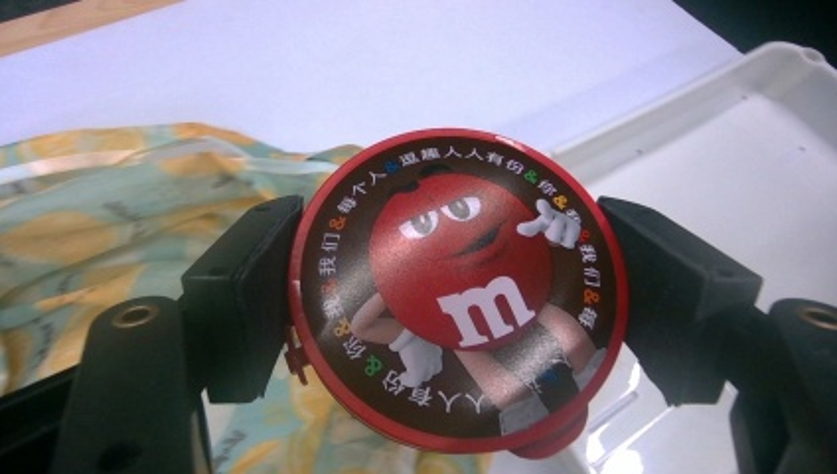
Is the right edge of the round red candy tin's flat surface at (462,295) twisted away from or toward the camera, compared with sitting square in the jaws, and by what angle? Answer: 3° away from the camera
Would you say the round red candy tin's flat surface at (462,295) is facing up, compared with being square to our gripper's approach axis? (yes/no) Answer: yes
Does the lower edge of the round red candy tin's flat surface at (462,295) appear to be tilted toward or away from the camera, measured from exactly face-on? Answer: toward the camera
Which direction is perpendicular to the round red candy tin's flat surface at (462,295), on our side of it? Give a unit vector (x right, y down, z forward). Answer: (0.06, -0.42, -0.91)
